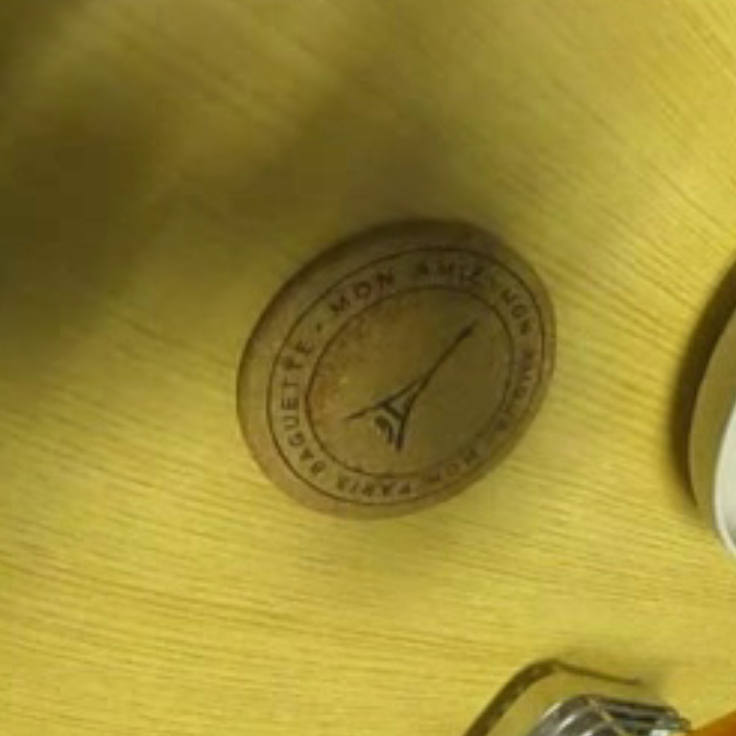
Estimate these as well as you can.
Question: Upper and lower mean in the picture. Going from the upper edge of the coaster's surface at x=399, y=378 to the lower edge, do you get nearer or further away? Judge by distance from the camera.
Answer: further away

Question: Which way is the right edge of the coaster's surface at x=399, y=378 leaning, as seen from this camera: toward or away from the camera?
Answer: away

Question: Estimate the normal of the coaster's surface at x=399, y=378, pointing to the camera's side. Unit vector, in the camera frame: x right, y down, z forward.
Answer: x=0.38, y=0.47, z=-0.80

